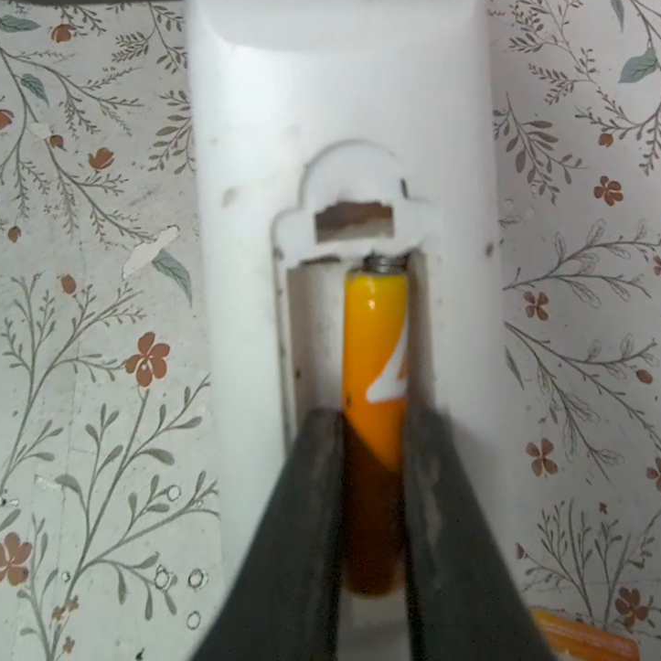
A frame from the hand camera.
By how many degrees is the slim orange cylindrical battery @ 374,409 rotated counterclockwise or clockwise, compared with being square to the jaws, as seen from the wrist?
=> CW by 1°
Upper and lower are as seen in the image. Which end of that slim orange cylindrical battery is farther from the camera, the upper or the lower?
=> lower
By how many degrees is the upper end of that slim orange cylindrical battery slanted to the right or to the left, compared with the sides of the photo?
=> 0°
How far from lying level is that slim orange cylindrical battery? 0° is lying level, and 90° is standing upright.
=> 37°
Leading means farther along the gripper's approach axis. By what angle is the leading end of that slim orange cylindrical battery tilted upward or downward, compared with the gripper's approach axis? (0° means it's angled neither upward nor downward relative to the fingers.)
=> up by 68°
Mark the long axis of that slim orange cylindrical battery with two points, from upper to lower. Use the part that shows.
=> 375,256 and 372,594
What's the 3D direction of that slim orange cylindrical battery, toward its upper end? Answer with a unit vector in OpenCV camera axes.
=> x=-0.01, y=-0.91, z=-0.41
